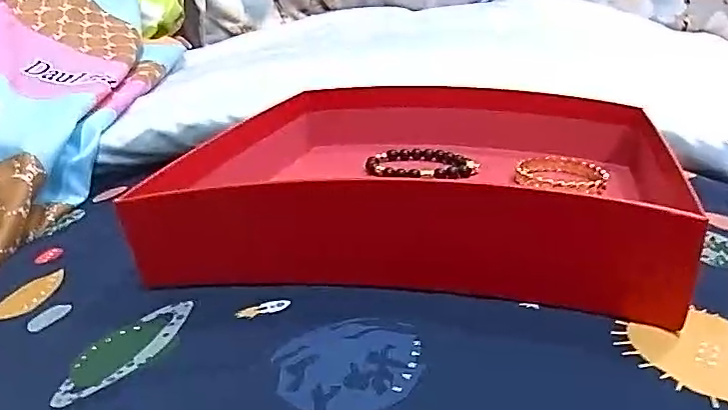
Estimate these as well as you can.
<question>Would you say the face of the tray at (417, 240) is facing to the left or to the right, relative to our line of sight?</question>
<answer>to the left</answer>
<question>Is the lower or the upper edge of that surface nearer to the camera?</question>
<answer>the upper edge</answer>
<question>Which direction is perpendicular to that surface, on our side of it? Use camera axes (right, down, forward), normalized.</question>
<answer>(-0.27, 0.38, -0.88)</answer>
